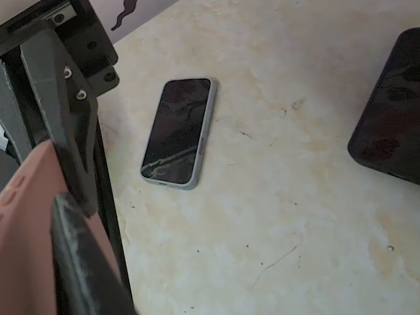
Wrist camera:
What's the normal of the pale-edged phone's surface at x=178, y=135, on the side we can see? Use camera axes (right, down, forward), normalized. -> [-0.39, -0.47, -0.79]
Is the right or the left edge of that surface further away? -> The left edge
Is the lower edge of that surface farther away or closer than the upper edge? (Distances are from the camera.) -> Closer
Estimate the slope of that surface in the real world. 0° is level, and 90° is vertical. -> 1°
